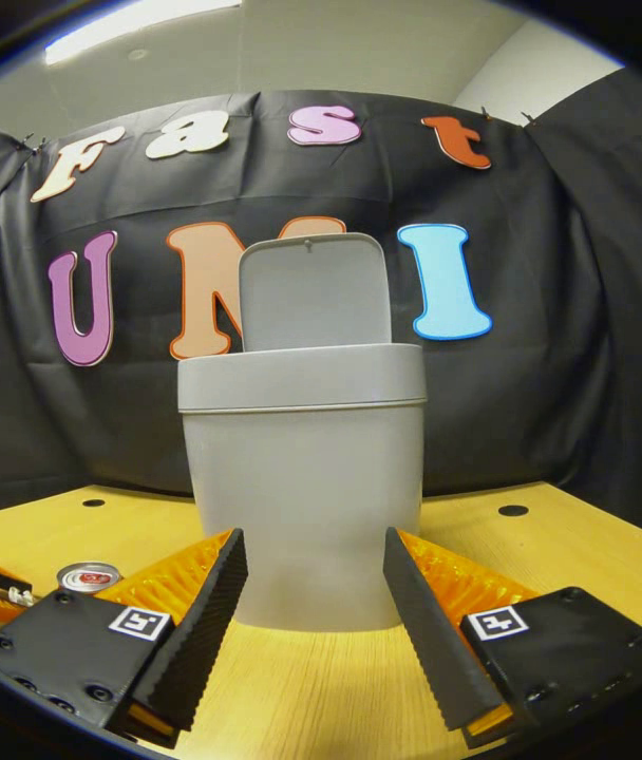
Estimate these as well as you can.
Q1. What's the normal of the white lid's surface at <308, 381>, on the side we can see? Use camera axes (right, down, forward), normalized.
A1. [-0.05, 0.04, -1.00]

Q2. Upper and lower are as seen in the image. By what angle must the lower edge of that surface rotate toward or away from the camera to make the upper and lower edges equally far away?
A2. turn it 3 degrees toward the camera

